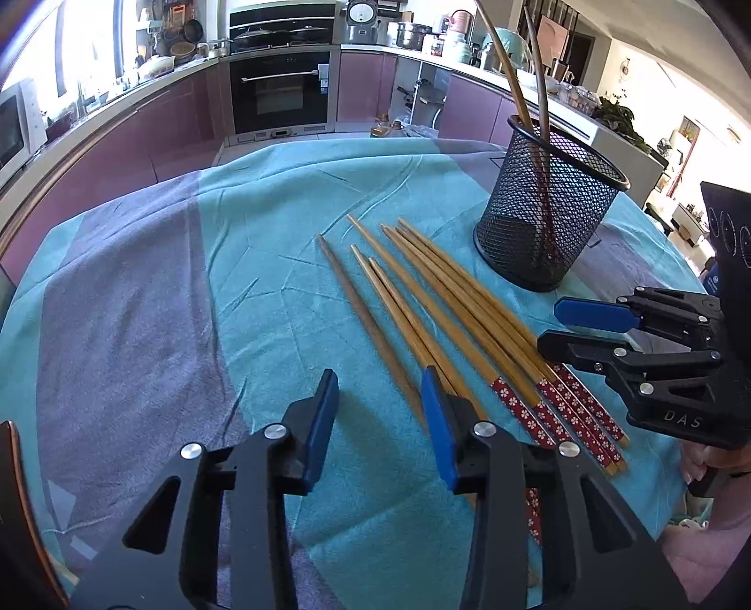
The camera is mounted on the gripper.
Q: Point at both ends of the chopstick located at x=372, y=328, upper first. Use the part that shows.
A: x=318, y=233 and x=427, y=422
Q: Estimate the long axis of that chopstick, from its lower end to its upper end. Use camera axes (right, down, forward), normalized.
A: [-0.45, -0.74, 0.50]
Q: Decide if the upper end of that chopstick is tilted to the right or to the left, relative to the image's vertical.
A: To the left
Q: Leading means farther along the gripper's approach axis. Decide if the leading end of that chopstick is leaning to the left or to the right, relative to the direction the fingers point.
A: To the left
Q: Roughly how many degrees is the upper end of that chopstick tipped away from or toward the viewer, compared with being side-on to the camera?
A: 31 deg away from the viewer
